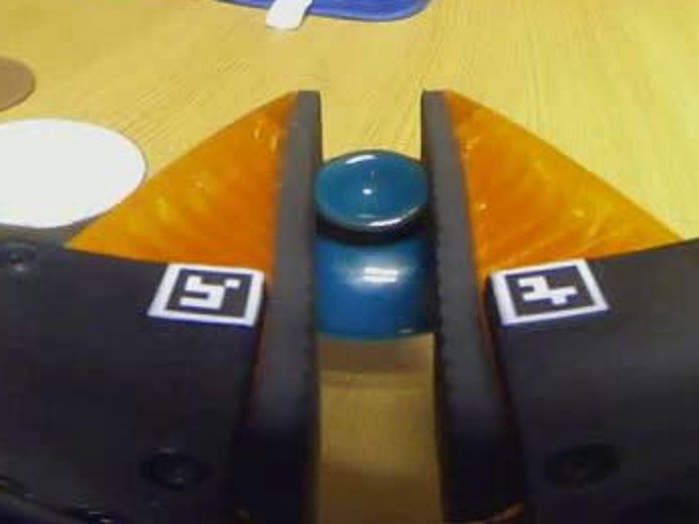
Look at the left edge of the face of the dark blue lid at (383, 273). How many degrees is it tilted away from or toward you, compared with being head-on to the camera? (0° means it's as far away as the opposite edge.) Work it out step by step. Normal (right, down, forward): [-0.05, -0.30, -0.95]
Result: away by 1°
